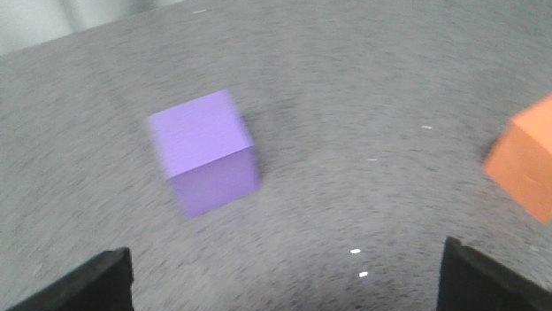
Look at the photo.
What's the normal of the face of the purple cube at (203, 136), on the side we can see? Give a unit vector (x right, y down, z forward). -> x=-0.10, y=-0.58, z=-0.81
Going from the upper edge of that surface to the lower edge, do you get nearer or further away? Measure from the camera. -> Nearer.
